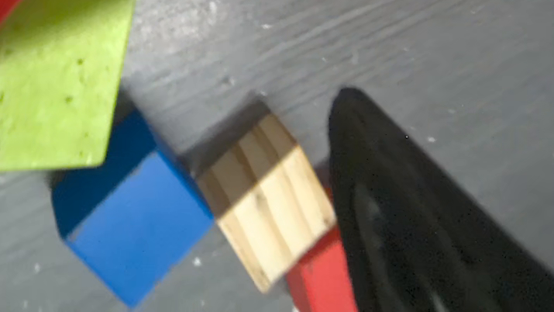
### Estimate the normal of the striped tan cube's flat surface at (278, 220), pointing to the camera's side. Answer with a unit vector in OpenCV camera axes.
x=0.52, y=0.58, z=-0.63

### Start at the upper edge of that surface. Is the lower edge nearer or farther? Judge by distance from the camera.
farther

